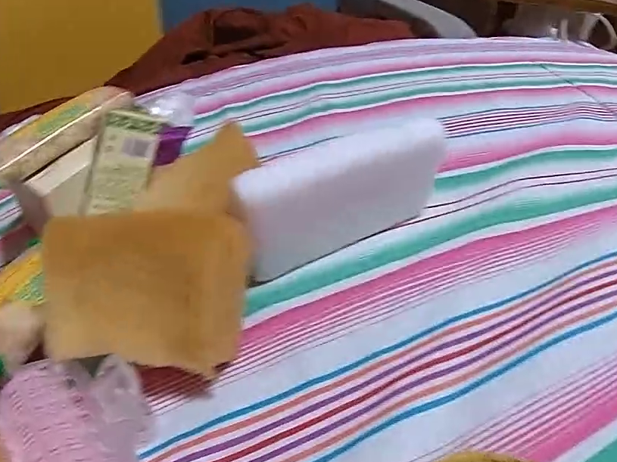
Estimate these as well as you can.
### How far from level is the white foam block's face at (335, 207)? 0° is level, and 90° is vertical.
82°.

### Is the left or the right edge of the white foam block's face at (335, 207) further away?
Right.

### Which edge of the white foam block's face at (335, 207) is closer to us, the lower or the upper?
Upper.

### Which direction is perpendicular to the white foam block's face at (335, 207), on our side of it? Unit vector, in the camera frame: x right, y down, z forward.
(0.48, 0.62, -0.62)

